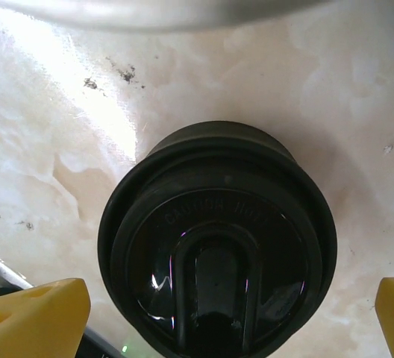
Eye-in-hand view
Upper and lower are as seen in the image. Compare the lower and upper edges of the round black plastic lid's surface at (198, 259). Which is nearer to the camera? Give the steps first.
Normal (right, down, forward): x=-0.12, y=0.19, z=-0.97
Result: The upper edge.
